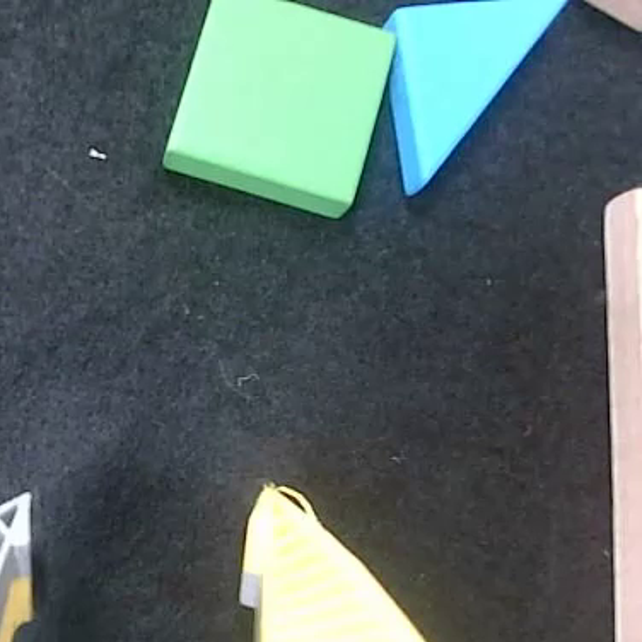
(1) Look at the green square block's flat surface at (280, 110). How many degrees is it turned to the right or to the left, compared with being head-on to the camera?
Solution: 15° to the right.
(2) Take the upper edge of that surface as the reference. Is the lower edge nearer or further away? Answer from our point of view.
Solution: Nearer.
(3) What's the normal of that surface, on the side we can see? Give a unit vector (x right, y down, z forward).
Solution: [0.30, -0.20, -0.93]
